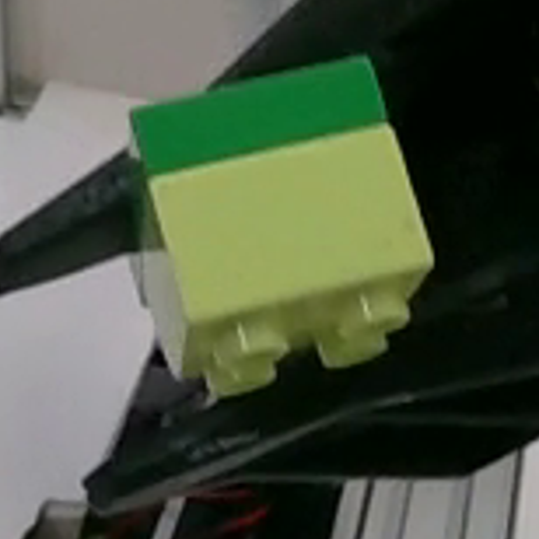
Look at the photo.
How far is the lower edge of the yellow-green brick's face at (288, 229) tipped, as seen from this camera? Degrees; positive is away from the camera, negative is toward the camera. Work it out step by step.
Normal (right, down, forward): x=0.08, y=-0.30, z=-0.95
Result: -19
